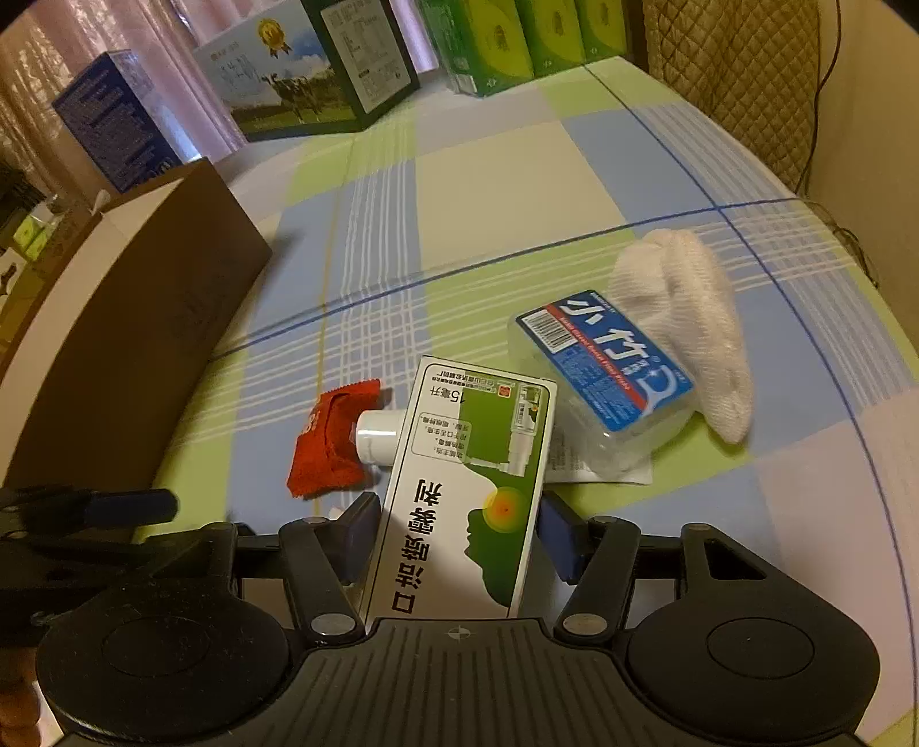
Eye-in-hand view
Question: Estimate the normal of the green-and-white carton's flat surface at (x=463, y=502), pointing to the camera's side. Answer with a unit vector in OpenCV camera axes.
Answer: [-0.01, -0.36, -0.93]

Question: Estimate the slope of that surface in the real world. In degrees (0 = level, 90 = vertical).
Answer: 17°.

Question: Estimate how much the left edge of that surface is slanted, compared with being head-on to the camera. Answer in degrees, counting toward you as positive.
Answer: 0

